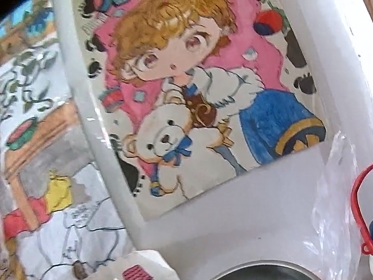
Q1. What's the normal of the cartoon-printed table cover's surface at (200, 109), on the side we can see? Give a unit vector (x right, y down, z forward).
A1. [0.03, -0.16, -0.99]

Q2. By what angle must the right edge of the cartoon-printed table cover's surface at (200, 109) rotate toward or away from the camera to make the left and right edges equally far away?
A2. Turn it toward the camera by 5 degrees.

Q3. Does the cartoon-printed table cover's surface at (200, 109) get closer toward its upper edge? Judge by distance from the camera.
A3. No.

